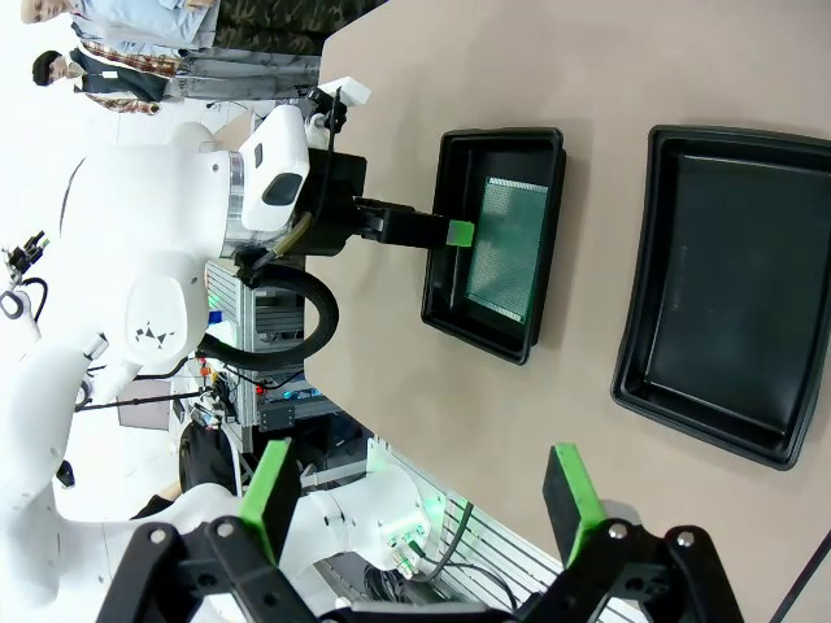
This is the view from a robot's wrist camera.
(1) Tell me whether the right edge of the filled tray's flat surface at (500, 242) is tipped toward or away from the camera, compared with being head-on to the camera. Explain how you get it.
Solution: Normal (right, down, forward): (-0.80, 0.06, -0.60)
Result: toward
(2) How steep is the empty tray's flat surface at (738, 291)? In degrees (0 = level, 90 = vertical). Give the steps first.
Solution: Normal (right, down, forward): (-0.79, 0.05, -0.61)
Up: (-0.80, 0.06, -0.60)
Result: 1°
